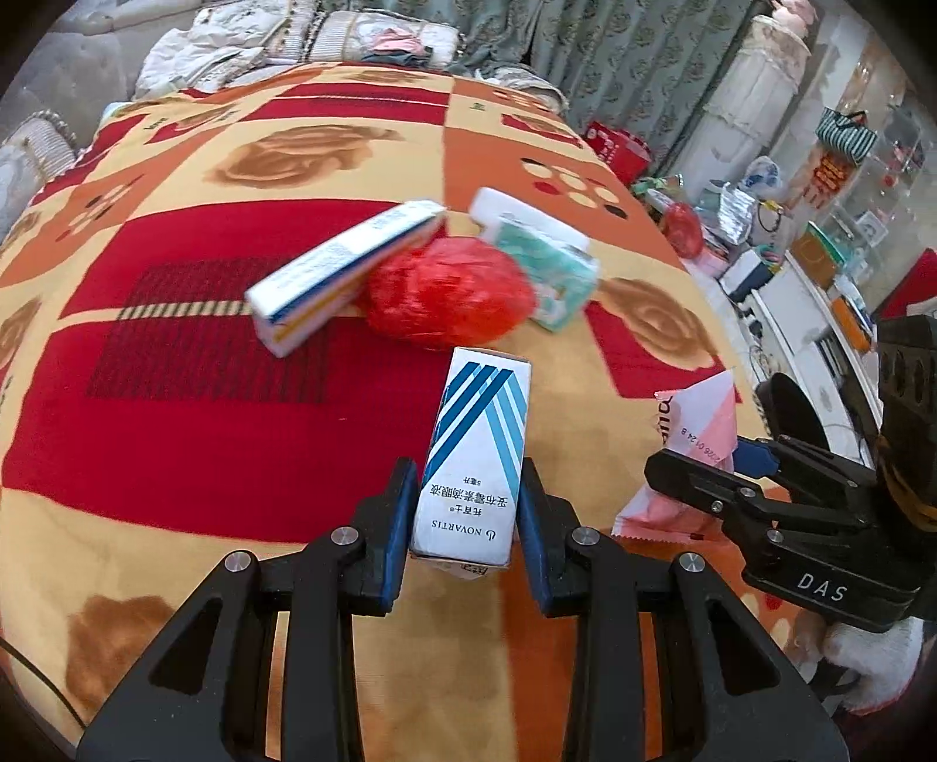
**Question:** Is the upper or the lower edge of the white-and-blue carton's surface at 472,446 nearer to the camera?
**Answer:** Lower

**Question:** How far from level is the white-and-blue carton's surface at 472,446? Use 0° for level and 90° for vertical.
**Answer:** 11 degrees

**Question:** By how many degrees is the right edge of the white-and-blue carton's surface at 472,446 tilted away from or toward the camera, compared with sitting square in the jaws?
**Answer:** 3 degrees away

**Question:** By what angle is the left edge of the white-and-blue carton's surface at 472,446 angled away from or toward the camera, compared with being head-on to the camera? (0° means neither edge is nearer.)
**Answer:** 6 degrees toward

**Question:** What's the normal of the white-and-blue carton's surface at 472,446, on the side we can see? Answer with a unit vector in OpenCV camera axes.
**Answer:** x=0.08, y=-0.51, z=-0.86

